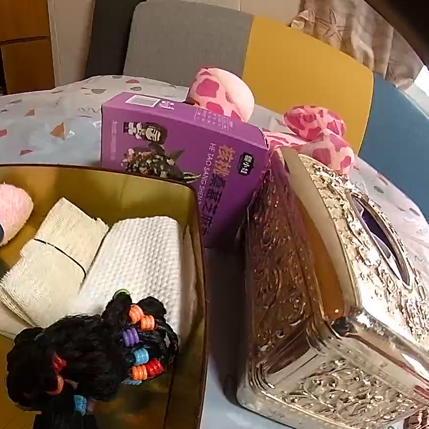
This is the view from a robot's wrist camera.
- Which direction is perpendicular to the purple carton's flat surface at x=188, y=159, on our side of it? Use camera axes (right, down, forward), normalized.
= (-0.06, 0.49, -0.87)
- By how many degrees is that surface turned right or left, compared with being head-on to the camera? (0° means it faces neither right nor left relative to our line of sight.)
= left by 6 deg
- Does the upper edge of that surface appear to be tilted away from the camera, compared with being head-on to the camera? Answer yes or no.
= no
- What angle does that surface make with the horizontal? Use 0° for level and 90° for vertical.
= 88 deg
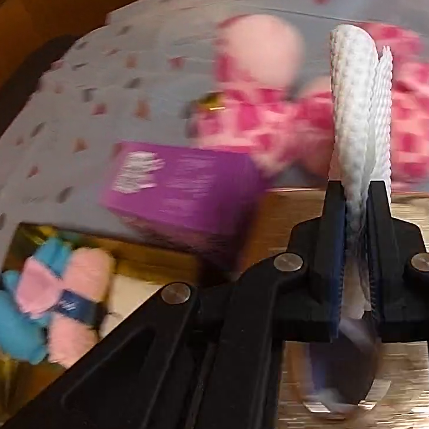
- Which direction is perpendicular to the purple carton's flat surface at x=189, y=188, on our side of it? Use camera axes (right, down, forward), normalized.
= (-0.42, -0.38, -0.82)
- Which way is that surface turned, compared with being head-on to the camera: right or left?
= left
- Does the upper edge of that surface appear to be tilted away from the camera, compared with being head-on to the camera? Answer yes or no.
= yes
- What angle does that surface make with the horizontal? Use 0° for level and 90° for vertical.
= 3 deg
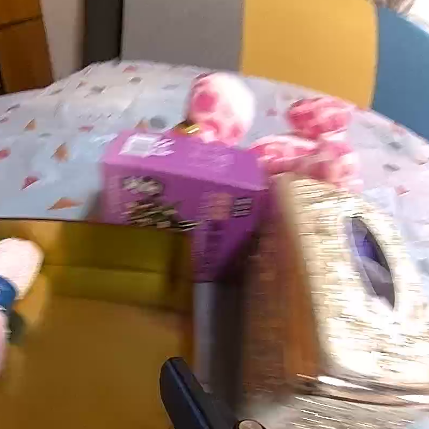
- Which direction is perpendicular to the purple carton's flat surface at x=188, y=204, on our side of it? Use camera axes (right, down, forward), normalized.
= (-0.05, 0.56, -0.83)
